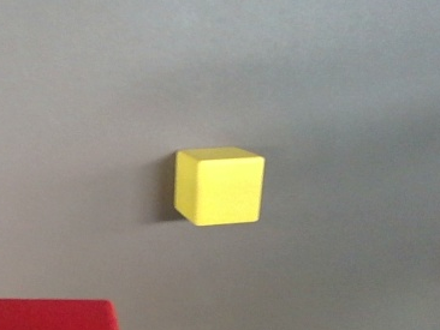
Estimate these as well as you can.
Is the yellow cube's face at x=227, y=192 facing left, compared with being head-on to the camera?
no

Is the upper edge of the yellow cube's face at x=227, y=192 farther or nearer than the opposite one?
nearer

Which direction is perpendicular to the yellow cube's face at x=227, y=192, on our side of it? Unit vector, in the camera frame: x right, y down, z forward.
x=0.39, y=0.17, z=-0.91

